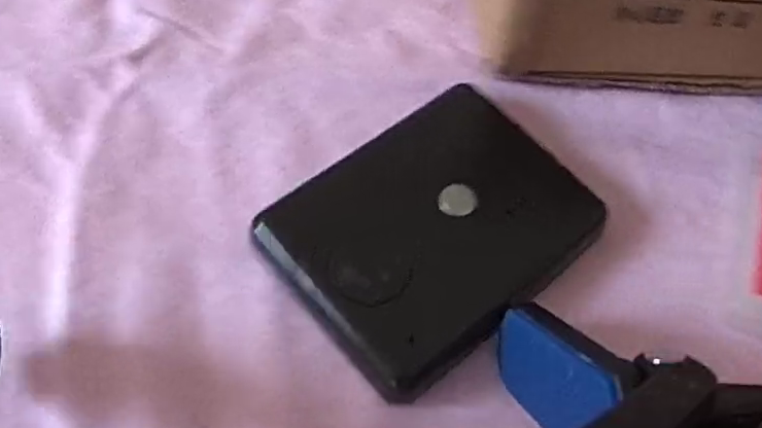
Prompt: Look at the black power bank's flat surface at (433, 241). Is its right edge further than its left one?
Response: yes

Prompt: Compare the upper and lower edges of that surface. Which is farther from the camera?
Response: upper

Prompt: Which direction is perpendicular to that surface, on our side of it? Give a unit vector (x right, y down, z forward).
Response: x=0.12, y=-0.48, z=-0.87

